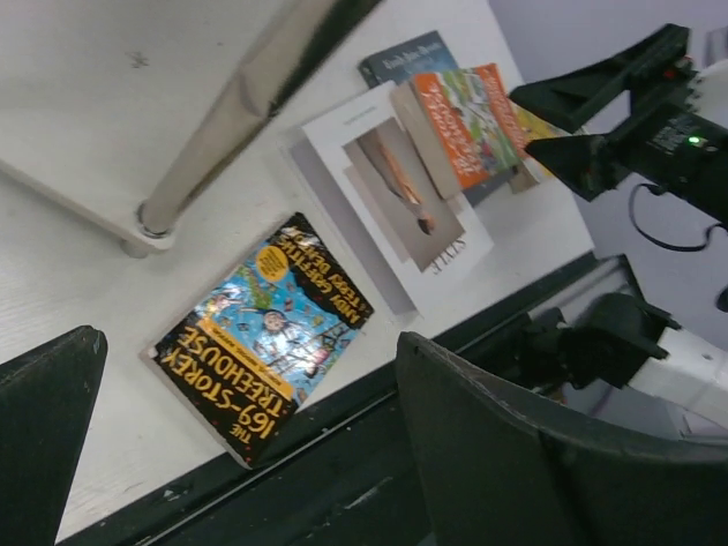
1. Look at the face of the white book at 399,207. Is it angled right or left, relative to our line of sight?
Right.
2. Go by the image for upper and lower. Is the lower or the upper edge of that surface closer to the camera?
Lower.
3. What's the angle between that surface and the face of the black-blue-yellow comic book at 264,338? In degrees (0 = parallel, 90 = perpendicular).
2 degrees.
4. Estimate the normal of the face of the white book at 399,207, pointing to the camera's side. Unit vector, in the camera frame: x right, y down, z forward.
(0.63, -0.23, -0.74)
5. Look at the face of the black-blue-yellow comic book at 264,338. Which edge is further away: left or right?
Right.
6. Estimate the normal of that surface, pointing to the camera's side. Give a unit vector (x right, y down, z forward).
(0.64, -0.19, -0.74)
